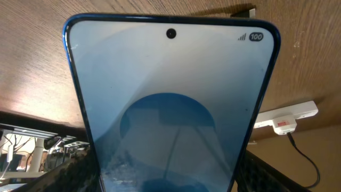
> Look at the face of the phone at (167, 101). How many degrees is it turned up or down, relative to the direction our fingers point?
1 degree down
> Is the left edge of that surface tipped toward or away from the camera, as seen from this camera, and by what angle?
2 degrees away from the camera
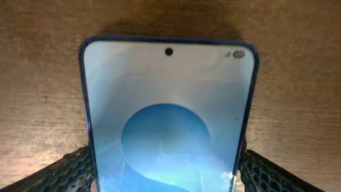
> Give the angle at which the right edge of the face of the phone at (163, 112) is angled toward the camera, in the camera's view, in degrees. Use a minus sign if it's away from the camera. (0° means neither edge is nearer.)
2
